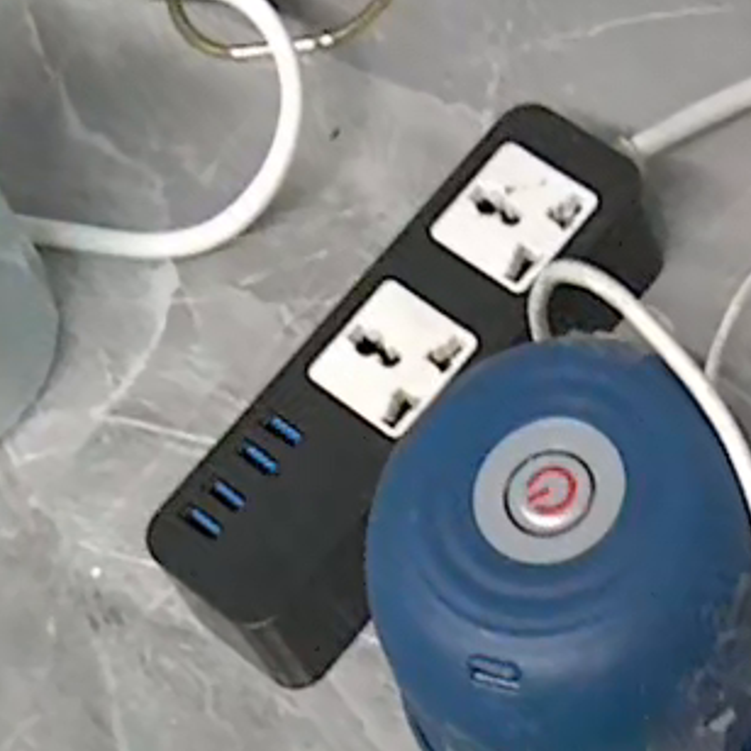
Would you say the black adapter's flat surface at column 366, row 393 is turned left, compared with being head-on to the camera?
Yes

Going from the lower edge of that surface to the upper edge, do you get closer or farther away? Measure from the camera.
Farther away

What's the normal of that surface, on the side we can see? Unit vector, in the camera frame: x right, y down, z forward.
(-0.27, -0.59, -0.76)

